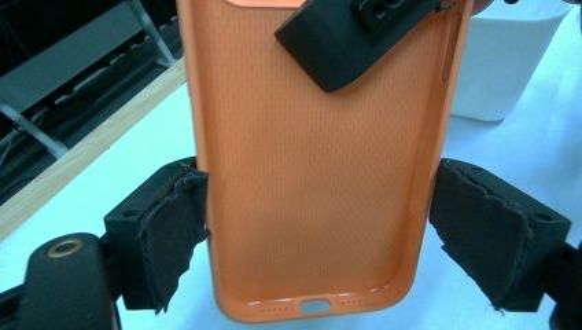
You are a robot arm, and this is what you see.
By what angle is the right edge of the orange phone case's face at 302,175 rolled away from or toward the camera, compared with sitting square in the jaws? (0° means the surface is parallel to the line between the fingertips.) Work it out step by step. Normal (right, down, forward): (0.06, 0.35, -0.94)
Line between the fingertips: (1.00, 0.00, 0.00)
Result: 3° away.
